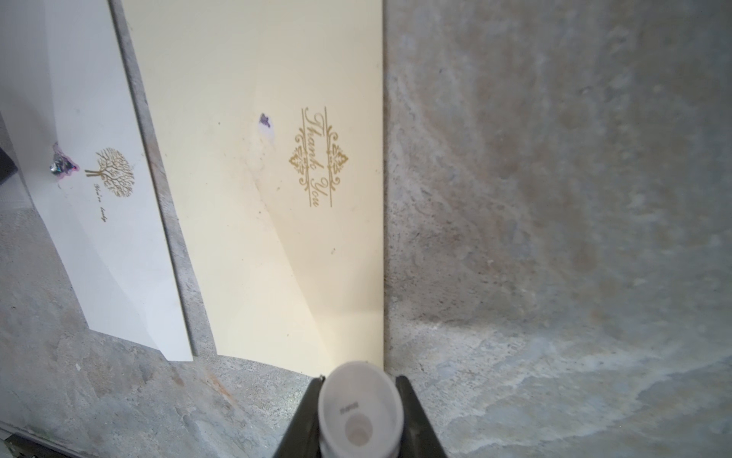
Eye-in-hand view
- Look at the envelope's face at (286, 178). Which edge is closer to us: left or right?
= The right edge.
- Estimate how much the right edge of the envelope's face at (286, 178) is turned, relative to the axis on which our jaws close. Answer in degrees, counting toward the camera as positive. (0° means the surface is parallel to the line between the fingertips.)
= 18
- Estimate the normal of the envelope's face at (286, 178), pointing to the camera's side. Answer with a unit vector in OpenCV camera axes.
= [-0.26, 0.27, -0.93]
